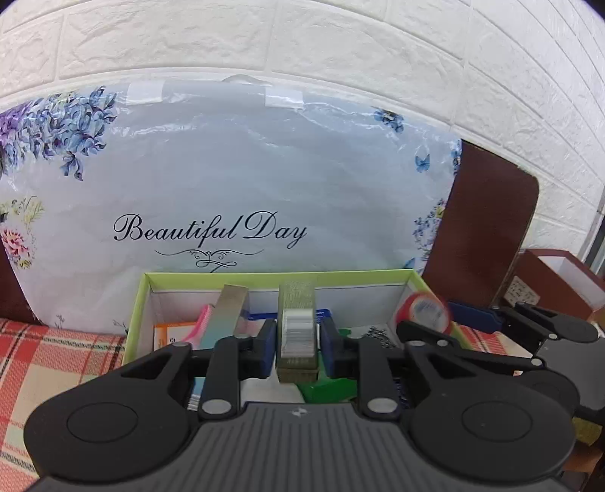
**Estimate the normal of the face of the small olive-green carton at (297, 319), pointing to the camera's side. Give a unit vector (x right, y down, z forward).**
[-0.02, -0.73, -0.68]

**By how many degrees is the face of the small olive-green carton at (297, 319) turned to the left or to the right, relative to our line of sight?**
2° left.

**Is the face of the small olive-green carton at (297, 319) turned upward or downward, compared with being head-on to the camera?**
Up.

